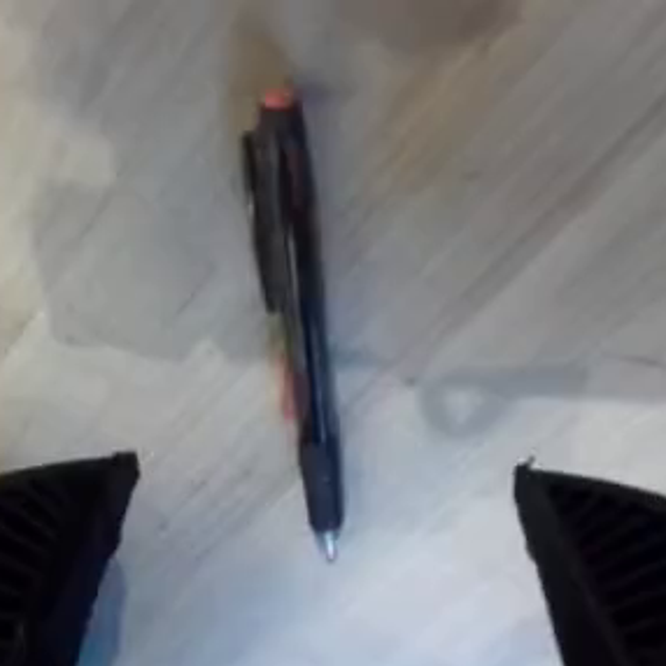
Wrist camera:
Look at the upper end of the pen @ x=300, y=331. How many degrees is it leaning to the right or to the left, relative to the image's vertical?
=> to the left by 8 degrees
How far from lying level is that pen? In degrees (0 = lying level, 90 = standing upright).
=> 1 degree
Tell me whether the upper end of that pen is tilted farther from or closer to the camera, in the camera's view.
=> closer to the camera
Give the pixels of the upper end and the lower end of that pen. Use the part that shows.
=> x=265, y=91 and x=334, y=559
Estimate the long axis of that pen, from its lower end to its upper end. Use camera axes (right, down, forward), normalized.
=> [-0.11, -0.85, -0.51]
